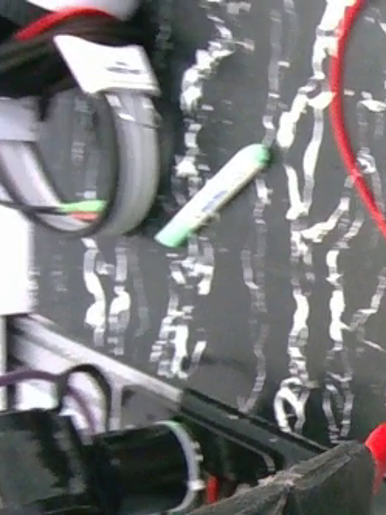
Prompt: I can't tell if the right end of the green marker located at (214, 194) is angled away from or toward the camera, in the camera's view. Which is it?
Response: toward the camera

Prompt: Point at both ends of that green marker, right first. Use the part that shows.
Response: (265, 146) and (161, 244)

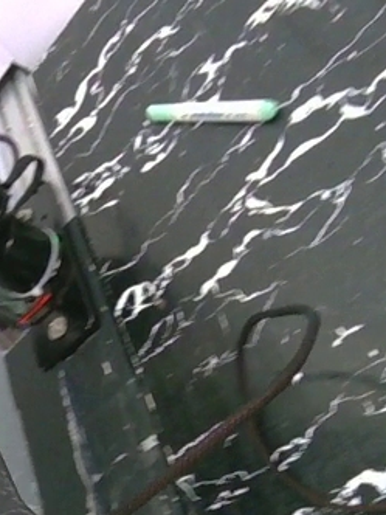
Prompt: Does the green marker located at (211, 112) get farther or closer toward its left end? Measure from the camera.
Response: farther

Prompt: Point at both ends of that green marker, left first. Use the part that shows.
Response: (146, 112) and (279, 111)

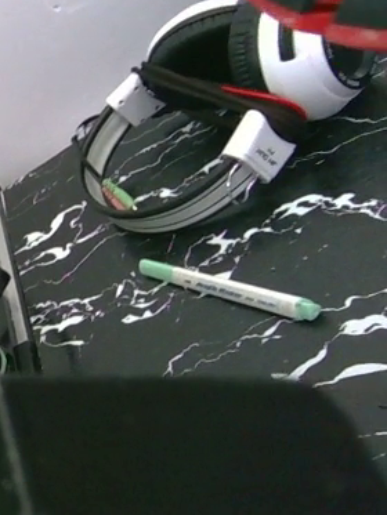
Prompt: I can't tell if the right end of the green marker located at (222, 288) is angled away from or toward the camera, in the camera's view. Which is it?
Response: toward the camera

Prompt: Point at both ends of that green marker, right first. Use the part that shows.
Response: (319, 314) and (139, 266)

